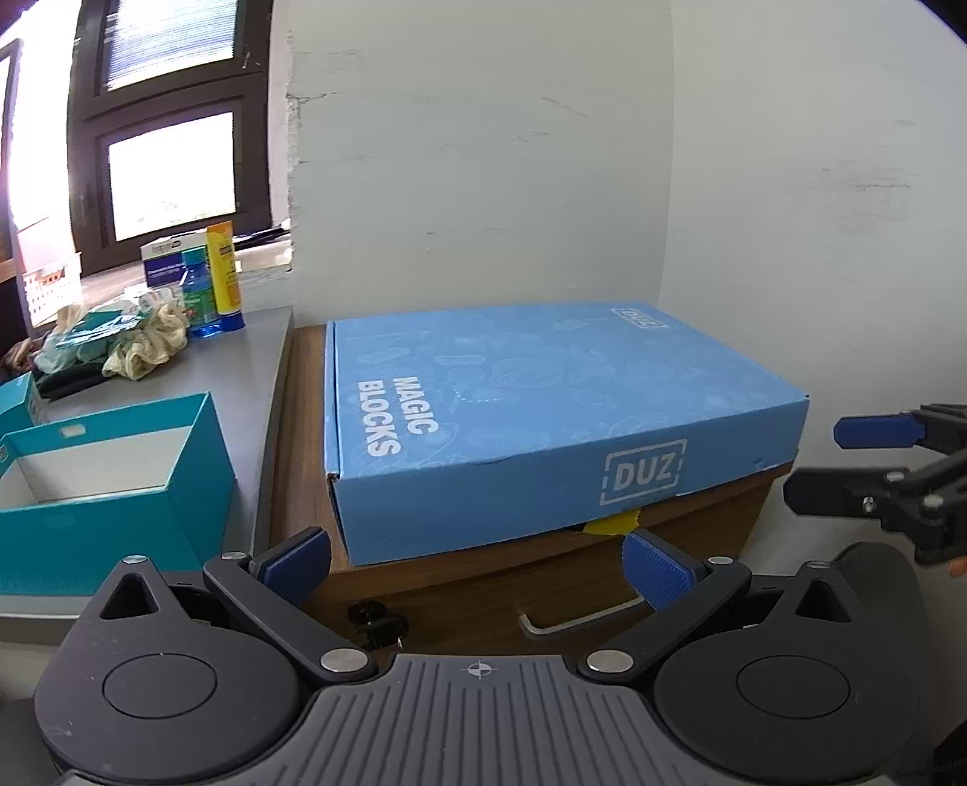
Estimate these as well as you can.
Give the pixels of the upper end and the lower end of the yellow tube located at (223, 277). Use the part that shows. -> (217, 223) and (232, 330)
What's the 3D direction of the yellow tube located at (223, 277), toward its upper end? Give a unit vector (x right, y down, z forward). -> (0.00, -0.91, -0.43)
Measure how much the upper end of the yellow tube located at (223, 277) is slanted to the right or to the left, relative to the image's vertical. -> to the left by 8°
